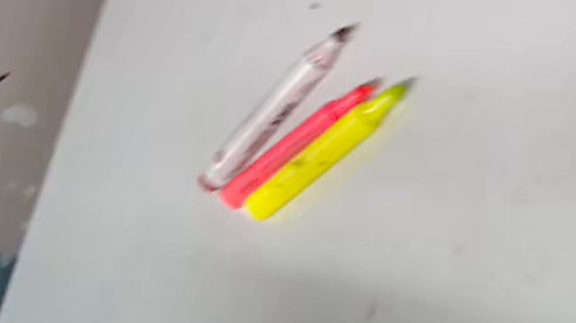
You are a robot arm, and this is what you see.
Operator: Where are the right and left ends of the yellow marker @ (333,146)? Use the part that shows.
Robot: (410,82) and (250,214)
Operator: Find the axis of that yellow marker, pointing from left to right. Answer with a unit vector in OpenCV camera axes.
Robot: x=0.63, y=-0.51, z=-0.58
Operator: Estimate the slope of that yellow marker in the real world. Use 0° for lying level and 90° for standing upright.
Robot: 2°
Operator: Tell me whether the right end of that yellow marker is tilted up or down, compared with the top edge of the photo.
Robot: up
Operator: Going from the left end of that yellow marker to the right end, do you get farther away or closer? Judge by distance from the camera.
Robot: closer
